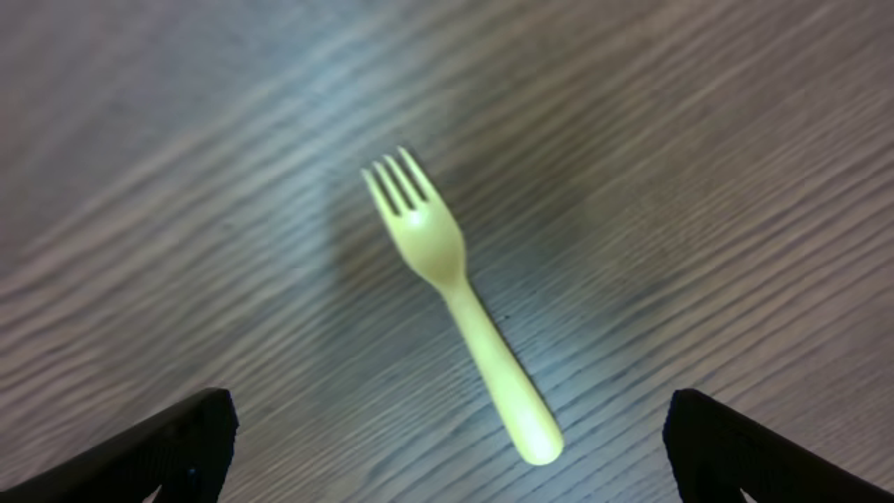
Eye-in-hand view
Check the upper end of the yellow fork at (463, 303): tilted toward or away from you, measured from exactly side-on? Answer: Toward
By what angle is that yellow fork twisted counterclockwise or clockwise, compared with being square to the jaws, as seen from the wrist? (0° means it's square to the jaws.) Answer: 28° CCW
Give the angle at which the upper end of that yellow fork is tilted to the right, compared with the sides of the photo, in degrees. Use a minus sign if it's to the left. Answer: -29
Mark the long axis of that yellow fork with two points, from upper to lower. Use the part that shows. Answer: (382, 157) and (550, 461)
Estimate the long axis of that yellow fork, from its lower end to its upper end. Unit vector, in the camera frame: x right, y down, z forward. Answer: [-0.46, -0.85, -0.26]
